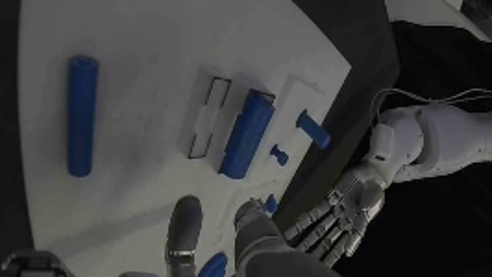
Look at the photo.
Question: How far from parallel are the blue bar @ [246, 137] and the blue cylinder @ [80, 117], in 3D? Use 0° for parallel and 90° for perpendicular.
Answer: 2°

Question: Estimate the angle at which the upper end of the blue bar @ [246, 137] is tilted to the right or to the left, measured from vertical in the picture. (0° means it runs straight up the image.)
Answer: right by 22°

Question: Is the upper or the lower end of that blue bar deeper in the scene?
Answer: lower

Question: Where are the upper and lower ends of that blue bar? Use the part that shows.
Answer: [262, 95] and [229, 178]

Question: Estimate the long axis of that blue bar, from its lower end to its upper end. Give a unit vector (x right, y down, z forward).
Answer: x=0.42, y=-0.84, z=-0.33

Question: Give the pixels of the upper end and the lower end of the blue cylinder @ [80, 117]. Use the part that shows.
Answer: [84, 56] and [79, 176]

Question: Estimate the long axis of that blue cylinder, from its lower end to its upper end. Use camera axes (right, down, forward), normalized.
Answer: x=0.40, y=-0.85, z=-0.34

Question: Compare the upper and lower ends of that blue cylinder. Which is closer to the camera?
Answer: upper

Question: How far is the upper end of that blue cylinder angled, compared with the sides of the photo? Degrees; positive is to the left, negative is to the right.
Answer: -3

